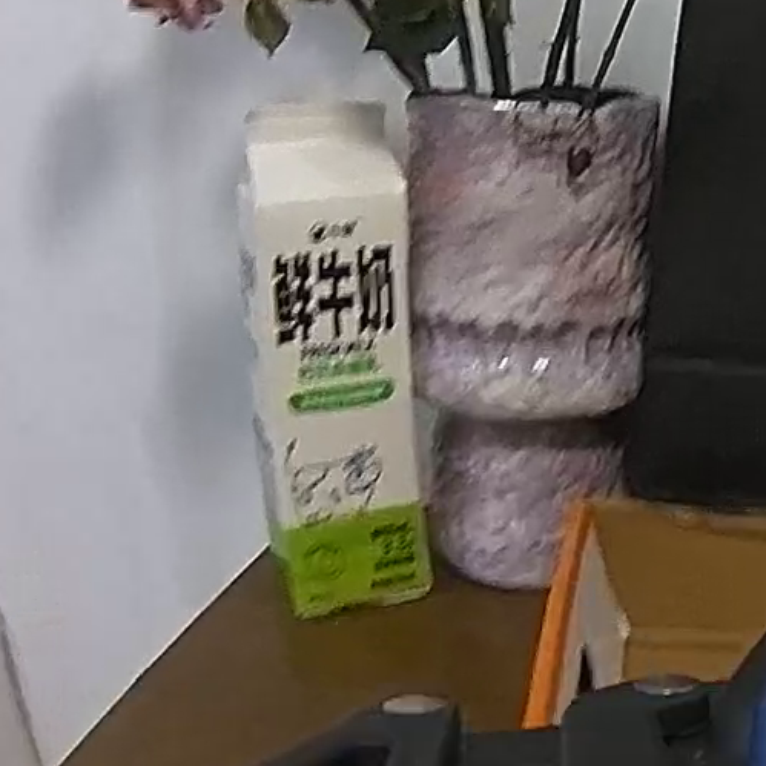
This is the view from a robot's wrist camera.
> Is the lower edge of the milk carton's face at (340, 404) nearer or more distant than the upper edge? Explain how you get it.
Normal (right, down, forward): (0.24, 0.26, -0.93)
Result: More distant.
